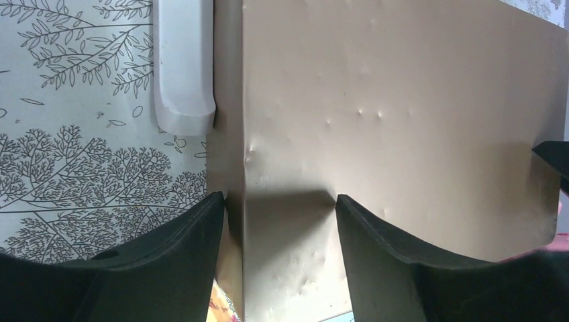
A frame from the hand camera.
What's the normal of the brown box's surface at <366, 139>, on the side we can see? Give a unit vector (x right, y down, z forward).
[0.45, 0.03, -0.89]
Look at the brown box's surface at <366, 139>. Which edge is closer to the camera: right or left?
Left
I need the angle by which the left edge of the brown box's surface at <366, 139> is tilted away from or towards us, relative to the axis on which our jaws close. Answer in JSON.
{"direction": "towards", "degrees": 27}
